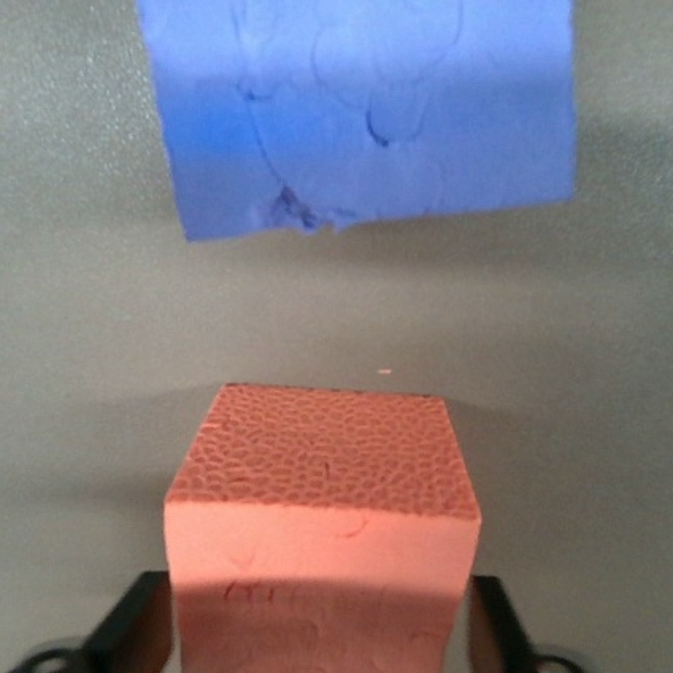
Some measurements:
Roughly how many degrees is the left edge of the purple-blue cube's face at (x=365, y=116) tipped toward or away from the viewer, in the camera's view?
Toward by 3 degrees.
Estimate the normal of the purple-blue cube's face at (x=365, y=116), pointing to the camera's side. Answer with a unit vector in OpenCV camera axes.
x=0.00, y=0.28, z=-0.96
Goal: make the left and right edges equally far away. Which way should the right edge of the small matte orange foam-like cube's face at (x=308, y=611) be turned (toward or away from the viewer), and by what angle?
Turn it away from the viewer by 4 degrees.
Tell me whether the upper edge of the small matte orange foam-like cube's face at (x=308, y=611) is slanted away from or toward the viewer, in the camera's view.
Toward.
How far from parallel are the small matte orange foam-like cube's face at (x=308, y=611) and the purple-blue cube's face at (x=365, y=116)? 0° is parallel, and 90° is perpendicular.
1 degree.
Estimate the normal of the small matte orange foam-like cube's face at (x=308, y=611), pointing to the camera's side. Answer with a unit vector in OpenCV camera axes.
x=-0.02, y=0.28, z=-0.96
